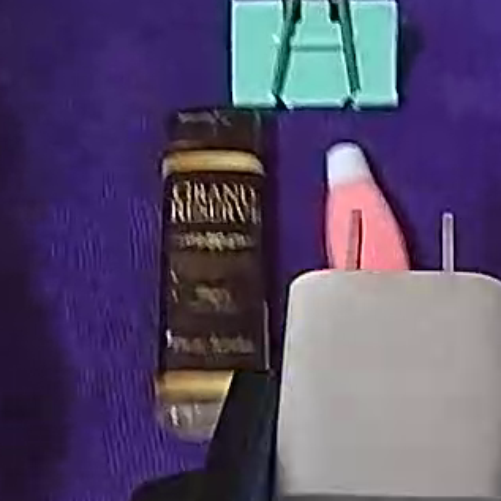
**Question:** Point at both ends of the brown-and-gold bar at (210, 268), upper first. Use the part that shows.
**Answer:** (223, 106) and (200, 430)

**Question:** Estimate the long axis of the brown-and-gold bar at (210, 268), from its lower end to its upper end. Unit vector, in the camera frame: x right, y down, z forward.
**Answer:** (0.04, -0.84, 0.54)

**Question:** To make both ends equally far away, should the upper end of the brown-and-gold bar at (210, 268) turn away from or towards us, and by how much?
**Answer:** turn it towards us by 33 degrees

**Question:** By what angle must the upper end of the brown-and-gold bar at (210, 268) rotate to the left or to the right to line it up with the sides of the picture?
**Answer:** turn it to the left by 4 degrees

